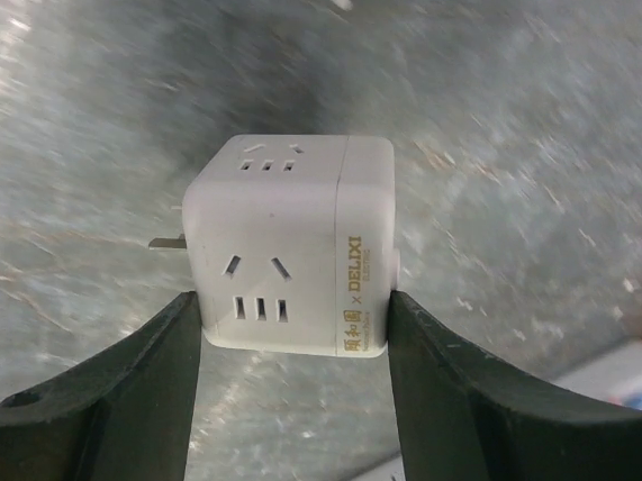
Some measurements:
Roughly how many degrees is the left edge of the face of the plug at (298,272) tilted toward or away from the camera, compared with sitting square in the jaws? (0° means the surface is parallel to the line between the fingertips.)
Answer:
away from the camera by 8°
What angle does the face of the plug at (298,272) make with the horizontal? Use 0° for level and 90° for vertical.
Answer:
26°
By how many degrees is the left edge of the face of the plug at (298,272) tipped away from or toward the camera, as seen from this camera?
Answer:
away from the camera by 9°
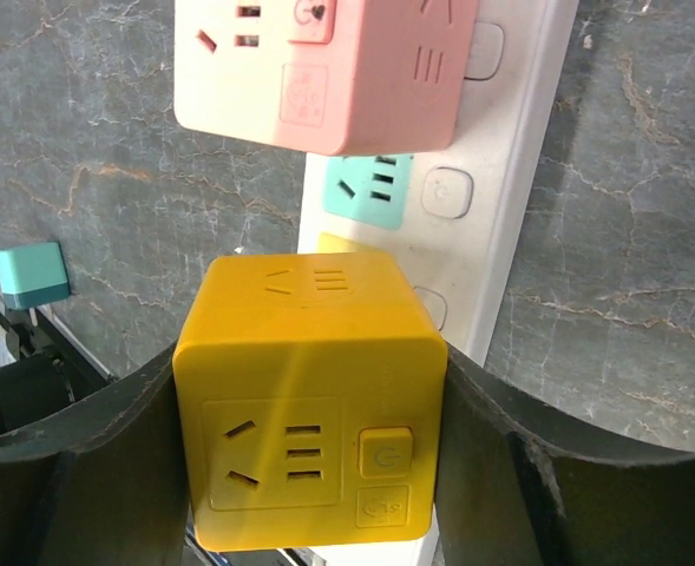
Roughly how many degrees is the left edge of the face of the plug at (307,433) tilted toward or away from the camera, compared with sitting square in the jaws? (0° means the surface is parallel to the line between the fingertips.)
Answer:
toward the camera by 3°
